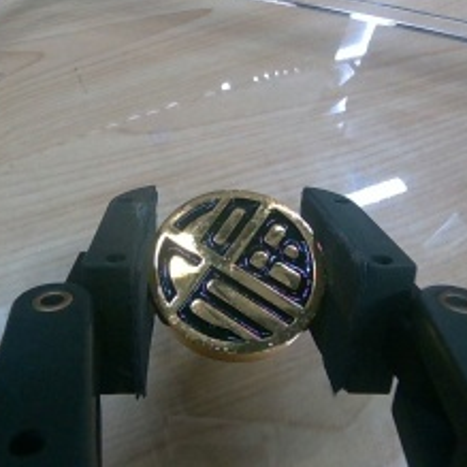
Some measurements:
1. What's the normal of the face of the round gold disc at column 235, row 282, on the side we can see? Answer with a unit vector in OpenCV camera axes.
[0.08, -0.33, -0.94]
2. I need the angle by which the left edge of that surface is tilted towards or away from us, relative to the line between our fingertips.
1° away.
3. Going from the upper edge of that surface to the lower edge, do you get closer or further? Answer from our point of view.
Closer.
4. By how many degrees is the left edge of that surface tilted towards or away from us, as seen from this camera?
5° towards.
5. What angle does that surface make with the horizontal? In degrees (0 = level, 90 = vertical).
10°.
